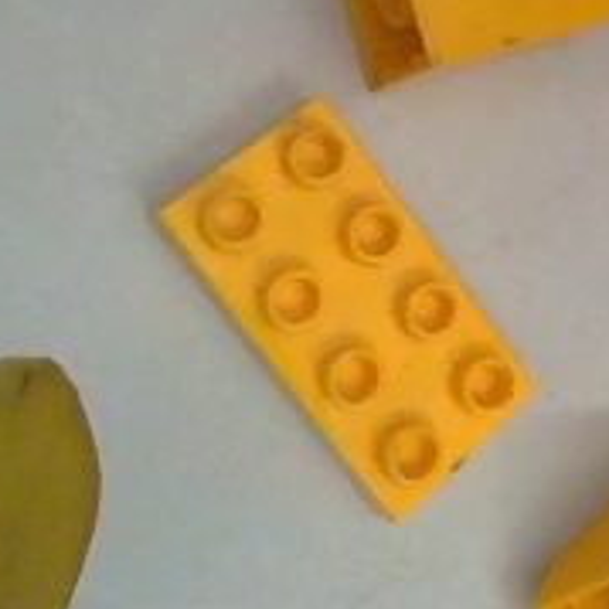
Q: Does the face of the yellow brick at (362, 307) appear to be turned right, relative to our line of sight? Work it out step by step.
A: Normal (right, down, forward): [0.24, 0.01, -0.97]
Result: yep
